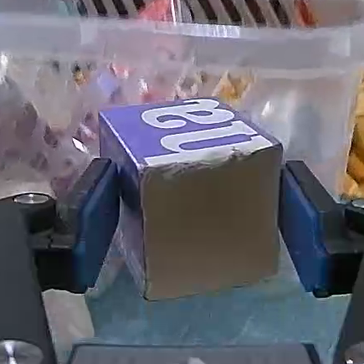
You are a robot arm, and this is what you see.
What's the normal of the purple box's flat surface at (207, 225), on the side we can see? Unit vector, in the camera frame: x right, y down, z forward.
[0.20, 0.38, -0.90]
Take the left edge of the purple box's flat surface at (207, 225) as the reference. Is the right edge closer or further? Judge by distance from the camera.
Further
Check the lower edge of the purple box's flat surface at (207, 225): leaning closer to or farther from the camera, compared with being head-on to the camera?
Farther from the camera
